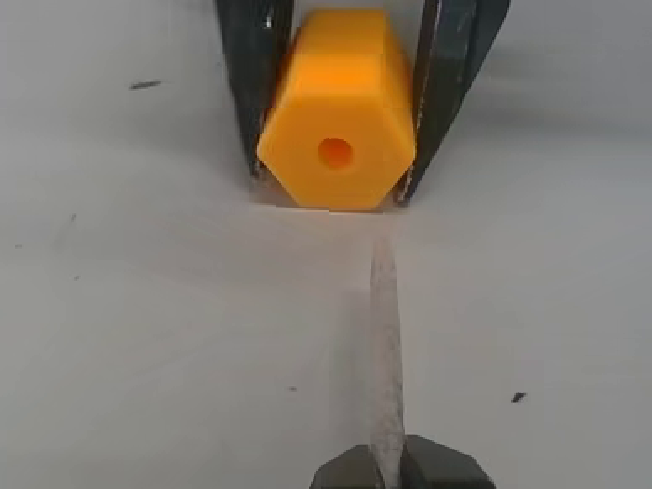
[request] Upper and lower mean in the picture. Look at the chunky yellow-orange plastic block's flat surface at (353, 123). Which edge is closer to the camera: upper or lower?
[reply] Upper.
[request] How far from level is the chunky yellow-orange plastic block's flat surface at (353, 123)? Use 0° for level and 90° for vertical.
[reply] 89 degrees.
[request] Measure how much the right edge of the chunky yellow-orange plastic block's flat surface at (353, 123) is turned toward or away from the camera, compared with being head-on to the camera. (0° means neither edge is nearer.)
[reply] Toward by 7 degrees.
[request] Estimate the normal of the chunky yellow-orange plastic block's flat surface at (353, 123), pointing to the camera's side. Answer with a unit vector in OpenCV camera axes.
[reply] (-0.12, 0.72, -0.68)
